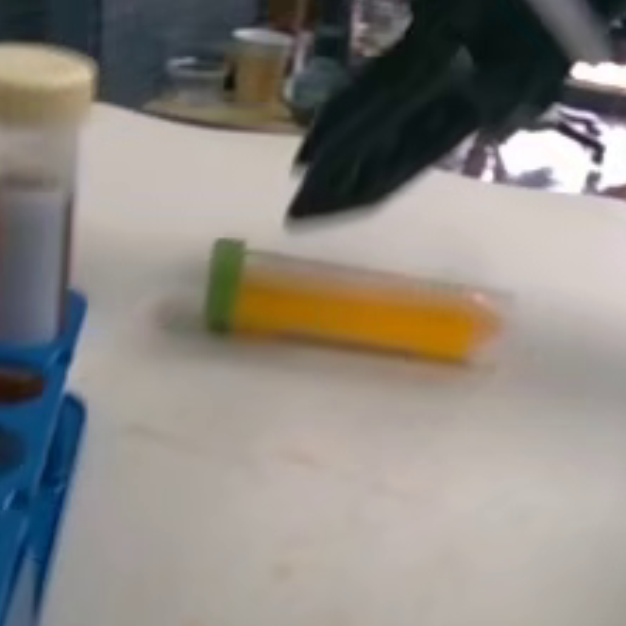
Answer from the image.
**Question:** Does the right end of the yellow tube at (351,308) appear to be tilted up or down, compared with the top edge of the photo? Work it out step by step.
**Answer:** Ends: right (498,332); left (207,284)
Result: Down.

